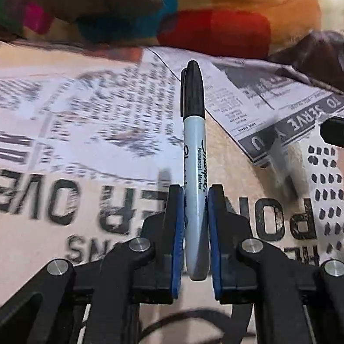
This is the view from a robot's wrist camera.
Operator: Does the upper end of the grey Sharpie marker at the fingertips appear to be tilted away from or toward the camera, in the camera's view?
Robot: away from the camera
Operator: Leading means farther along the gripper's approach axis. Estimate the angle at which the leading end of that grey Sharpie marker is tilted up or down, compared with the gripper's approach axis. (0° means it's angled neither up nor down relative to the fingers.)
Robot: 40° up
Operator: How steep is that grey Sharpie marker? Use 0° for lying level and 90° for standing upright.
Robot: 2°
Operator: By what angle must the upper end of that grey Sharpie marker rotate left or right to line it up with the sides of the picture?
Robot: turn it 2° right
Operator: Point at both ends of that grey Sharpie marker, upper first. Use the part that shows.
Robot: 191,60 and 198,280
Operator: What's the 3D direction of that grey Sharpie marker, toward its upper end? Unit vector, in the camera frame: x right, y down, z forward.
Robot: x=0.01, y=-0.91, z=0.42
